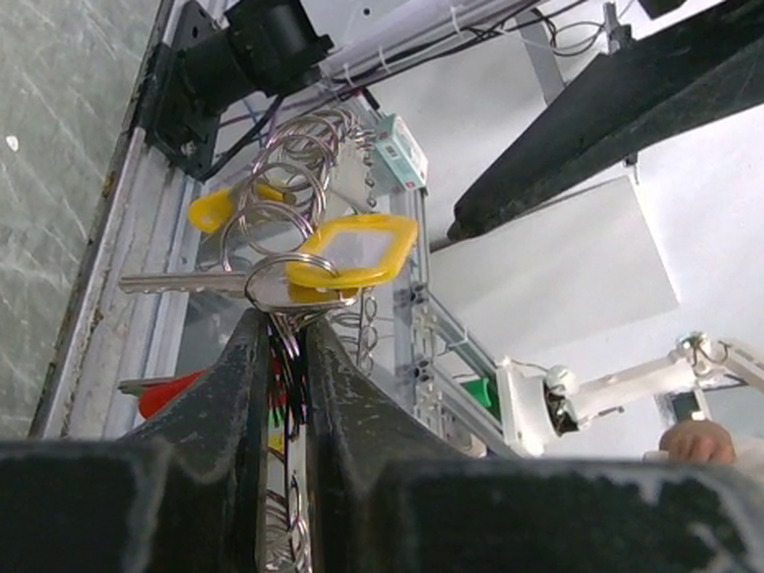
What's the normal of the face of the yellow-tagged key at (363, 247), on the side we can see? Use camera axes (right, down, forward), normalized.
x=0.00, y=-0.91, z=-0.42

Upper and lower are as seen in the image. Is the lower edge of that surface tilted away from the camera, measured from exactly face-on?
No

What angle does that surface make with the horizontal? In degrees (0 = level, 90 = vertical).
65 degrees

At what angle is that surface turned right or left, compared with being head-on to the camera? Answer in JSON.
{"direction": "left", "degrees": 2}

